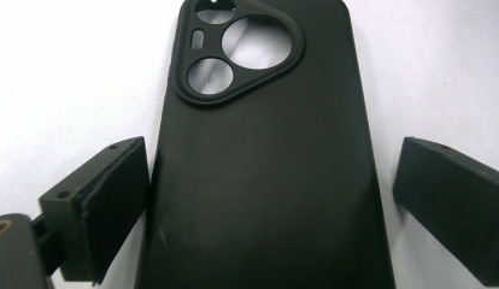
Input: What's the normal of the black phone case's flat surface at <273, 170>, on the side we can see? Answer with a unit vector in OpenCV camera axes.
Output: (0.01, -0.36, -0.93)
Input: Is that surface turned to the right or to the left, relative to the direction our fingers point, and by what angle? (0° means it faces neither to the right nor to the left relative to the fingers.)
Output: 1 degree left
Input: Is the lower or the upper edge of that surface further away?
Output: upper
